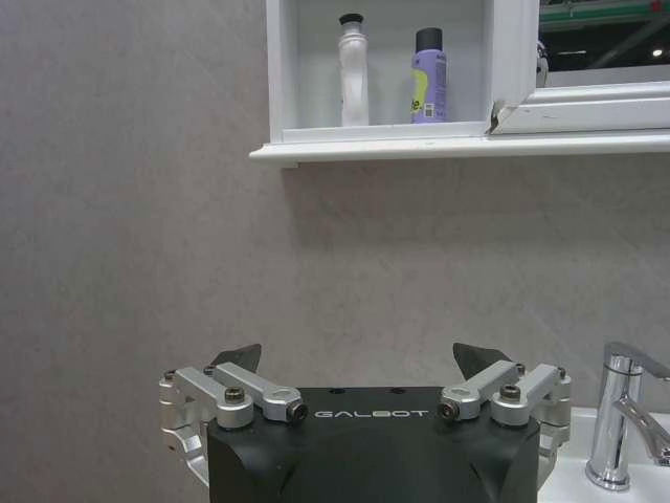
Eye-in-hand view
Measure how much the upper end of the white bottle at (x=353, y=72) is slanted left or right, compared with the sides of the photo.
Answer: Left by 2 deg
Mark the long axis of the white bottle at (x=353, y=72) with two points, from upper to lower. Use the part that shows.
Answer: (x=351, y=13) and (x=356, y=125)
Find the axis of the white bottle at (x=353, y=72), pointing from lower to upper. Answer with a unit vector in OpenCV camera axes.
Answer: [-0.04, -1.00, -0.06]
